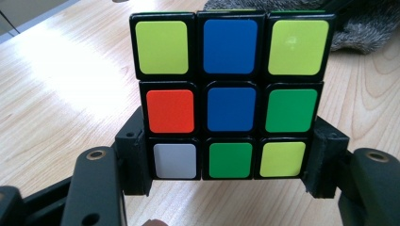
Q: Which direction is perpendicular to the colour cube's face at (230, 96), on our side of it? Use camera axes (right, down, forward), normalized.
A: [-0.04, 0.35, -0.93]
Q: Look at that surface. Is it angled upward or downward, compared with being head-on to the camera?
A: Downward
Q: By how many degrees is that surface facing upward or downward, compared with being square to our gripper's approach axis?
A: 2 degrees downward
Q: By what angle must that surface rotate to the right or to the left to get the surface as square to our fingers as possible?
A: Turn it 2 degrees to the right
